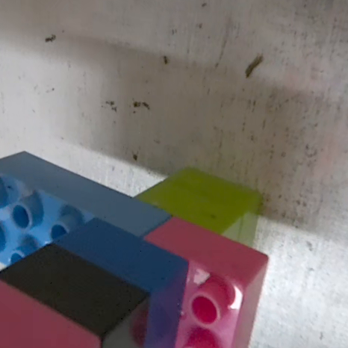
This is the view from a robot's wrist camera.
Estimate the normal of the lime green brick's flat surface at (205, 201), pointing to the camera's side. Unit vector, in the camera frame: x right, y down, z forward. (0.10, -0.86, -0.50)
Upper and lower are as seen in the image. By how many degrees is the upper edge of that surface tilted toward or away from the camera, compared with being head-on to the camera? 57° away.
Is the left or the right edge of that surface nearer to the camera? Left.
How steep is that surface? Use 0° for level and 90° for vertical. 81°.
